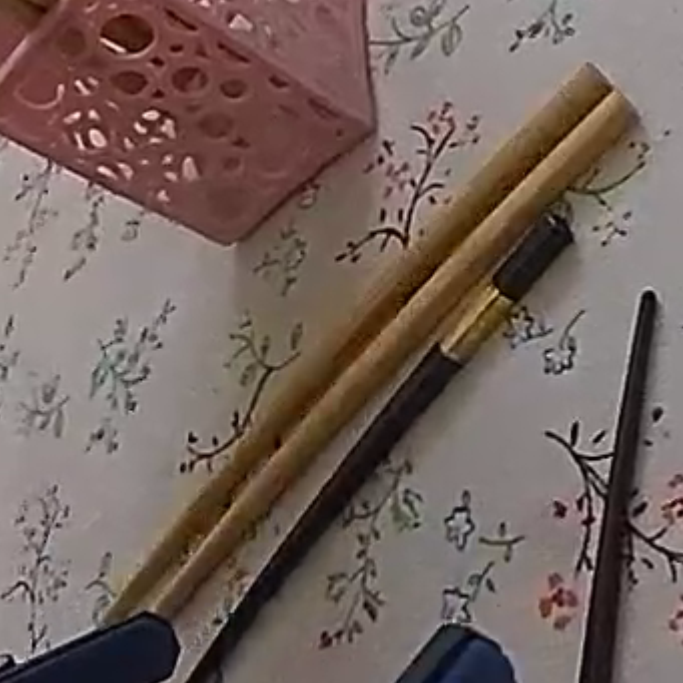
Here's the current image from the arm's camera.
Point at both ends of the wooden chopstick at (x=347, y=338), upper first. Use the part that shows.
(x=601, y=77) and (x=117, y=616)
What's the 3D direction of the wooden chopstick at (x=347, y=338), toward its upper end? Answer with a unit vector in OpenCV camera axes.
x=0.63, y=-0.66, z=-0.42
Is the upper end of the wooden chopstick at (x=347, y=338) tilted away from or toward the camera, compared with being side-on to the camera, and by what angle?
27 degrees toward the camera.
